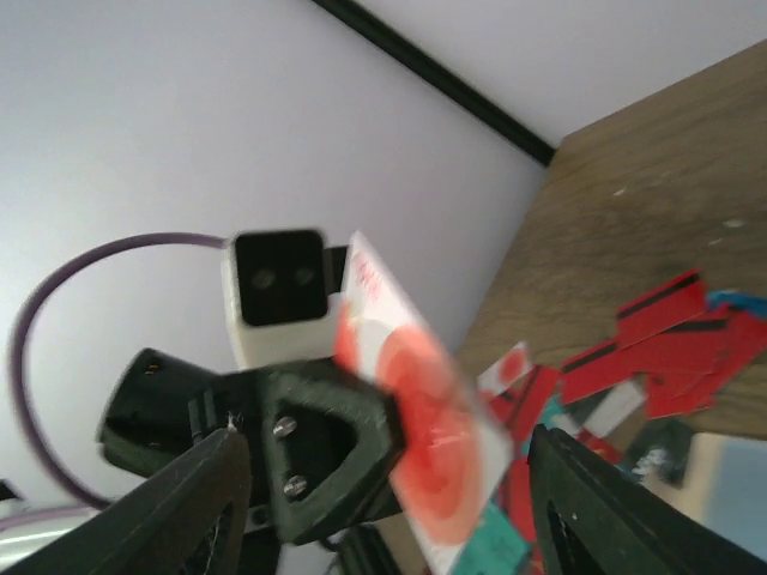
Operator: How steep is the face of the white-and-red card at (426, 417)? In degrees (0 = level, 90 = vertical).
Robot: 33°
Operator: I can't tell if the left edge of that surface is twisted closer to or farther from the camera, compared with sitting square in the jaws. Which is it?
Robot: Farther
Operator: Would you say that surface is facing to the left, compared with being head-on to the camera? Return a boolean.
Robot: True
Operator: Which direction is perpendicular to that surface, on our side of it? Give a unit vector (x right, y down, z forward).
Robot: x=-0.91, y=0.05, z=-0.42
